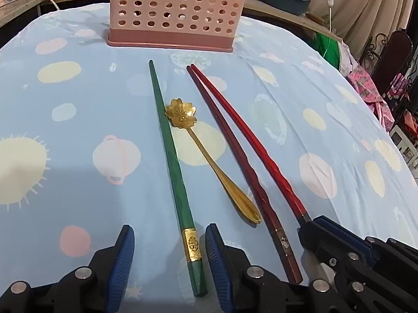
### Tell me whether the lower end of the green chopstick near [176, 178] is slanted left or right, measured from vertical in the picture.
right

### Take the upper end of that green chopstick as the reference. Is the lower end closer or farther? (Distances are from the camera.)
closer

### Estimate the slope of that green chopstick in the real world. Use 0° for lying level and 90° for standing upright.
1 degree

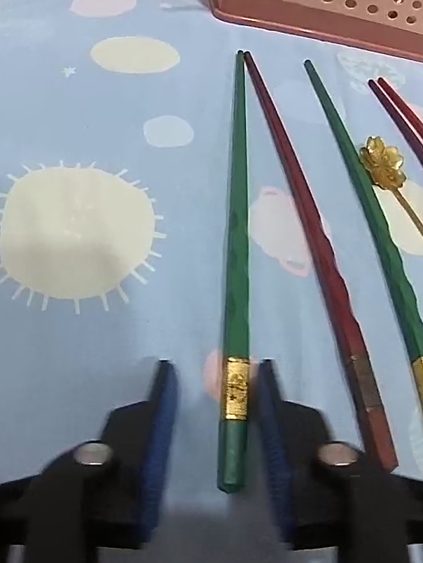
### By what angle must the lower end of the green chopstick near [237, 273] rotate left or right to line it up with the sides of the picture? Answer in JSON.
{"turn": "right", "degrees": 1}

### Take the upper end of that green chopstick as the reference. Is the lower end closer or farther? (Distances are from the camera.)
closer

